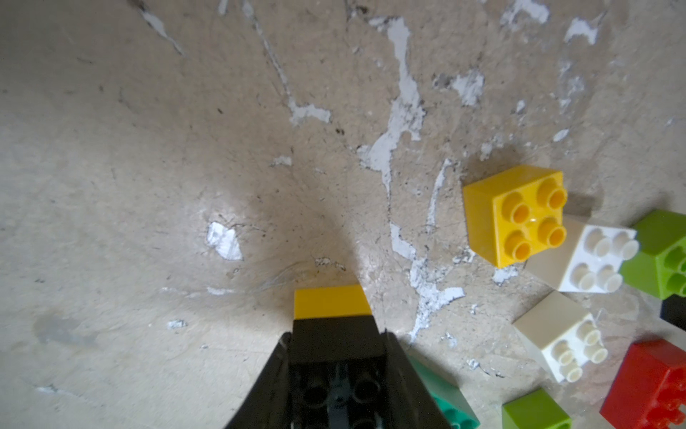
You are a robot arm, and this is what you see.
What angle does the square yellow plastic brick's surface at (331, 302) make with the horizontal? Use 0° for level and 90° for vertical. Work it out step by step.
Normal (right, down, forward): x=0.00, y=-0.96, z=-0.27
Up: x=0.18, y=0.31, z=-0.93
Result: 87 deg
